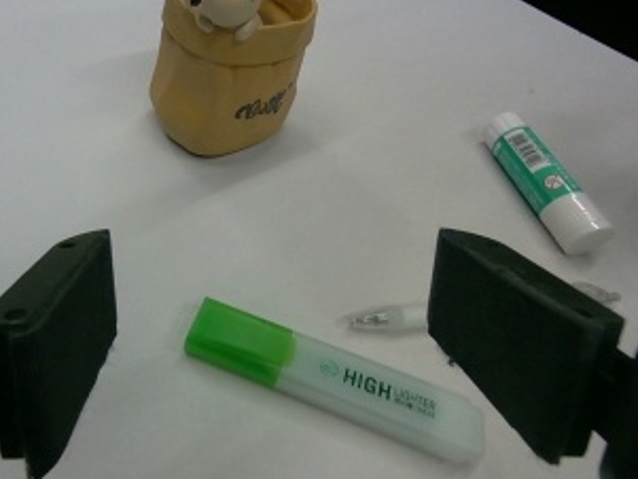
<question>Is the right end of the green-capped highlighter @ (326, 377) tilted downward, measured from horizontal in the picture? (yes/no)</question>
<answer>yes</answer>
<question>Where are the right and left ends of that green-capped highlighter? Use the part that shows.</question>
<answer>(485, 441) and (191, 322)</answer>
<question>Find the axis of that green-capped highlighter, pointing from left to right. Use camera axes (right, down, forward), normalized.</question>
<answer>x=0.93, y=0.35, z=0.06</answer>
